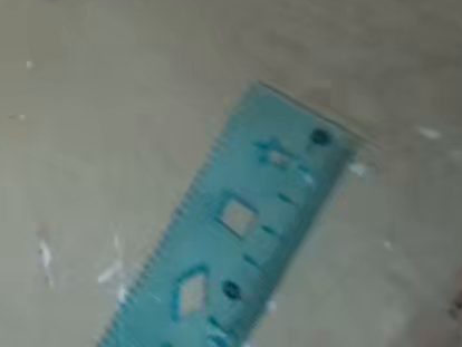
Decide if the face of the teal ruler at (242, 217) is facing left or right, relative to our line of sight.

Left.

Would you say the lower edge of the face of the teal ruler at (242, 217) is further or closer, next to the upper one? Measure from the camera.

Closer.

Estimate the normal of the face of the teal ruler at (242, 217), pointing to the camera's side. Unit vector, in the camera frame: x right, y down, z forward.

(-0.48, -0.38, -0.79)

